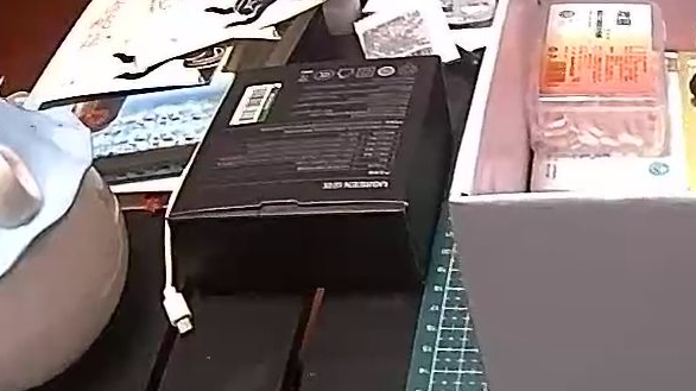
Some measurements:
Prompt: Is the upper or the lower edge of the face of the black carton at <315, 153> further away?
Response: The upper edge.

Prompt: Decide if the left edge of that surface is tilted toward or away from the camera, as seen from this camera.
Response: Away from the camera.

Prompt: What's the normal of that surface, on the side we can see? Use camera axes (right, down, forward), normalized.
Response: [-0.22, -0.74, -0.64]

